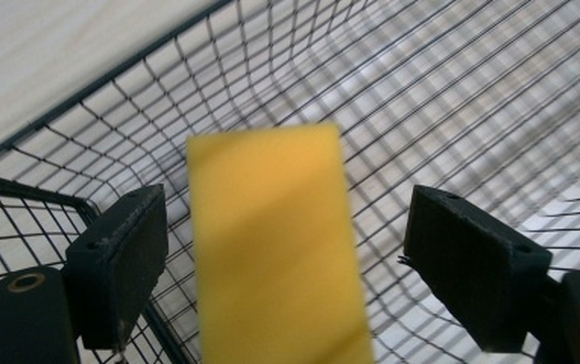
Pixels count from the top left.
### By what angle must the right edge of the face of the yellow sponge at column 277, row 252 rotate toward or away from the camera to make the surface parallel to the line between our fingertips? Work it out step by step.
Normal (right, down, forward): x=0.09, y=-0.20, z=-0.98
Line between the fingertips: x=1.00, y=0.00, z=0.10
Result: 0°

